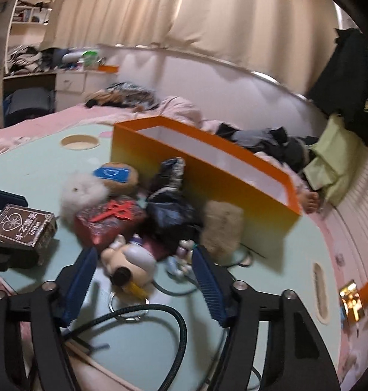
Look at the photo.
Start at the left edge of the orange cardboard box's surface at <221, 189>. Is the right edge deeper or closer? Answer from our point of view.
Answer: closer
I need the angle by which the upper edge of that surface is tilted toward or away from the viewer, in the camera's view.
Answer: 24° toward
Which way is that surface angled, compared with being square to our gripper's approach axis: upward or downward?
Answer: down
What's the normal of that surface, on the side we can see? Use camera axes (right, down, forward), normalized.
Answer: x=-0.41, y=0.43, z=-0.81
